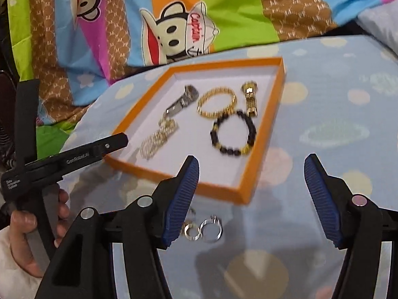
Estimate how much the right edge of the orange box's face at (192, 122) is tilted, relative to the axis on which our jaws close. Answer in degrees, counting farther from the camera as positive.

-13

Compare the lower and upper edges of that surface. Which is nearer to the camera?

Lower

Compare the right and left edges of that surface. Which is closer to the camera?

Right

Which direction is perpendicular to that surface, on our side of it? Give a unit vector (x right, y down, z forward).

[-0.39, -0.60, -0.70]

